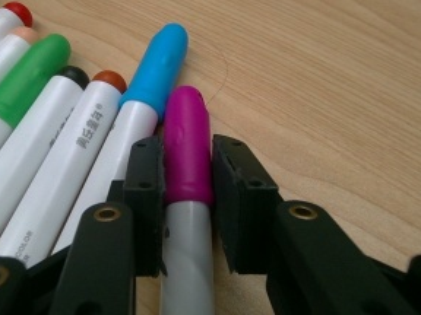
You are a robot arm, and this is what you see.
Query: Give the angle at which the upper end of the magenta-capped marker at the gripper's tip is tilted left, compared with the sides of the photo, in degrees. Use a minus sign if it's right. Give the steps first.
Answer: Ends: upper (186, 86); lower (189, 205)
Result: 1
